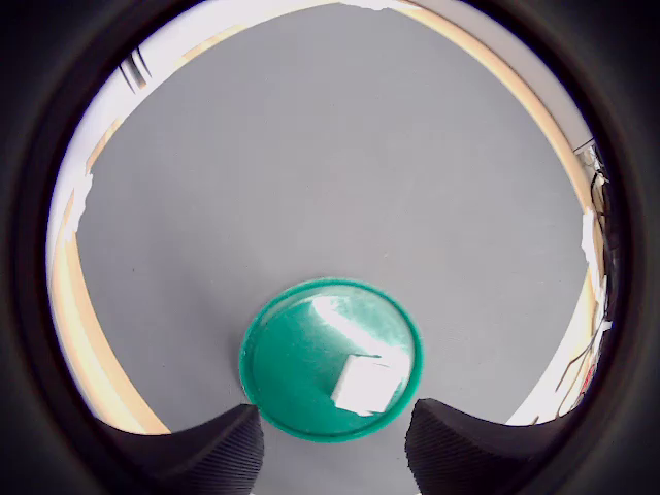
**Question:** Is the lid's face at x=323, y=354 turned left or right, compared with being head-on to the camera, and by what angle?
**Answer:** 1° right

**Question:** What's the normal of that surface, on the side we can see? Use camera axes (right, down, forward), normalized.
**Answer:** x=0.05, y=-0.12, z=-0.99

